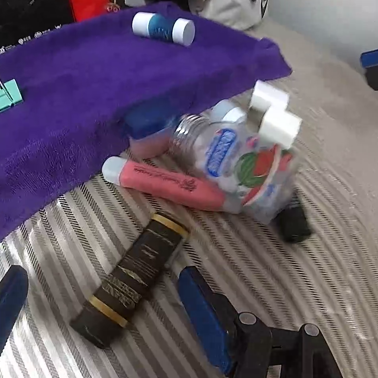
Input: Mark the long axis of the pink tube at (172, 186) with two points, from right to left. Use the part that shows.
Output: (239, 209) and (103, 165)
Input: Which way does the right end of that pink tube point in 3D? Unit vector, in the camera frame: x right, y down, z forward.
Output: x=0.95, y=0.30, z=-0.04
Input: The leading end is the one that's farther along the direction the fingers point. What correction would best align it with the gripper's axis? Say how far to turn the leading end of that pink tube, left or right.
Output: Turn it right by 64 degrees.
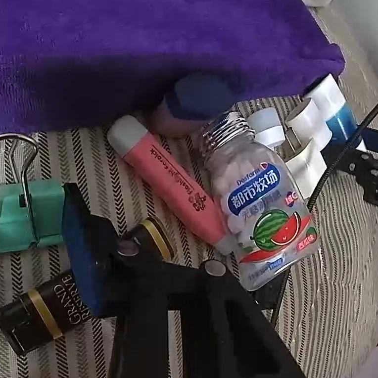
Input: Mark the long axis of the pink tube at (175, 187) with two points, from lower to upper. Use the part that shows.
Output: (231, 252) and (114, 123)
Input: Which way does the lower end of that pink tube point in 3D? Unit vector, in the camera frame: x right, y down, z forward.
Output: x=0.66, y=0.70, z=0.26
